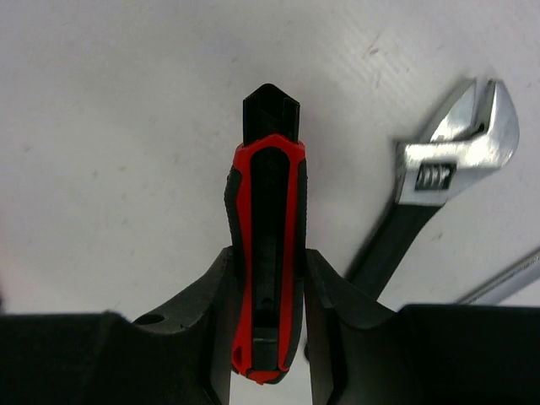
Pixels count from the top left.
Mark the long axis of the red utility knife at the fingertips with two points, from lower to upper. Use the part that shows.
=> <272, 383> and <265, 84>
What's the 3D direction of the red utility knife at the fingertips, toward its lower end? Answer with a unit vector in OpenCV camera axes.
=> [0.02, 0.94, 0.33]
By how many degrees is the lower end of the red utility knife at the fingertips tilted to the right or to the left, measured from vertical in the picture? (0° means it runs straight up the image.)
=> Right by 1 degree
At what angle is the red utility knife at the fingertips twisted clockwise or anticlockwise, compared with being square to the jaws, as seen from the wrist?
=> Anticlockwise by 1 degree
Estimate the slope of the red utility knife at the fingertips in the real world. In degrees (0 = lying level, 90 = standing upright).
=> 7 degrees
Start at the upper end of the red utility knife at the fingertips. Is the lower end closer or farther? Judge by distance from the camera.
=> Farther
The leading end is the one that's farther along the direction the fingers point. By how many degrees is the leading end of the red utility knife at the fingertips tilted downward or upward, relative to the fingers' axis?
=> Up by 62 degrees
